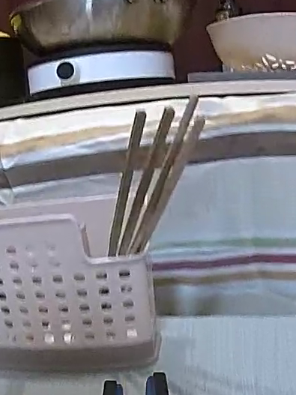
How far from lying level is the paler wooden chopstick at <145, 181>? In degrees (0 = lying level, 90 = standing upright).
55 degrees.
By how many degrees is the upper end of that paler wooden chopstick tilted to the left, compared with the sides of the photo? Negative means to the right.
-19
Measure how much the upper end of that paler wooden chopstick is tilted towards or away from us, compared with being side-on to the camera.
Towards by 38 degrees.
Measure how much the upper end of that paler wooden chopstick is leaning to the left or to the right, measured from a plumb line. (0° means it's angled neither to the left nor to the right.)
Right by 22 degrees.
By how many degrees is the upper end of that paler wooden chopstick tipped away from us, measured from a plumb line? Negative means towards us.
-30
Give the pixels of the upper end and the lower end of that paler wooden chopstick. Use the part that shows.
<171, 107> and <119, 255>
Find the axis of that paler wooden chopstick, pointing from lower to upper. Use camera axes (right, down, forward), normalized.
[0.27, -0.74, -0.62]
